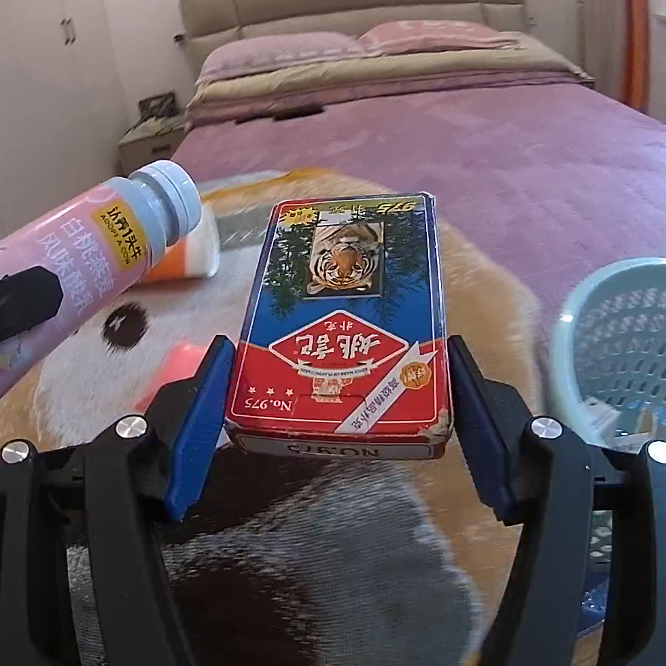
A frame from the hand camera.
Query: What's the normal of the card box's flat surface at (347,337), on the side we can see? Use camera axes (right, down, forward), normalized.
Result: (-0.18, -0.50, -0.84)
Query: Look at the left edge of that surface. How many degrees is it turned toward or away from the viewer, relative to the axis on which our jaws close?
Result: away by 10 degrees
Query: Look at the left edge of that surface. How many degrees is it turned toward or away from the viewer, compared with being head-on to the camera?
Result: away by 10 degrees
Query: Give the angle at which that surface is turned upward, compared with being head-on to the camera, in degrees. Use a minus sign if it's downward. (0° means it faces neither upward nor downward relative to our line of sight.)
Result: 30
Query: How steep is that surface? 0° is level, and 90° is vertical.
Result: 11 degrees
